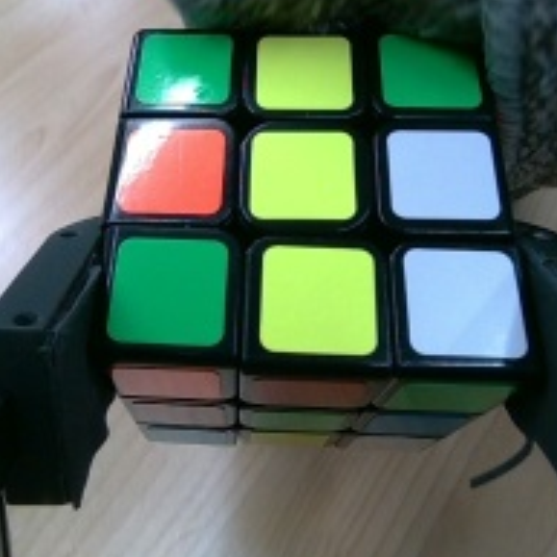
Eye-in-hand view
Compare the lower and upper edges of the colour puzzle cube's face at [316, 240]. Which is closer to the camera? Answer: lower
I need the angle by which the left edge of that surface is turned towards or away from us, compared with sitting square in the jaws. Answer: 1 degree away
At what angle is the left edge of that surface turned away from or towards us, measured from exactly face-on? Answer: 6 degrees towards
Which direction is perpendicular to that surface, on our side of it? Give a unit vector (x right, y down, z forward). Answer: [0.04, -0.38, -0.92]
